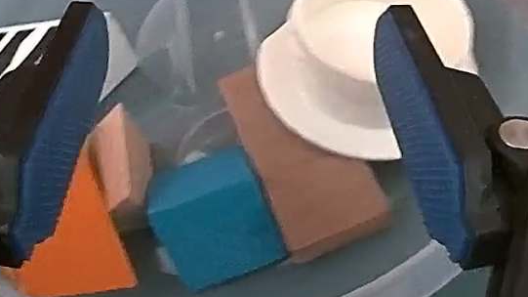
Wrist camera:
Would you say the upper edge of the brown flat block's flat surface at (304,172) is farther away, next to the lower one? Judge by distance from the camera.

Yes

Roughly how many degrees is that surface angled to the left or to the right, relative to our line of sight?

Left by 8 deg

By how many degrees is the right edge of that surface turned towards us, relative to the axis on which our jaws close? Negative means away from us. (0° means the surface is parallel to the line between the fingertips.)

13

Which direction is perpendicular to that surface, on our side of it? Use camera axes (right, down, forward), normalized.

(-0.18, -0.41, -0.89)

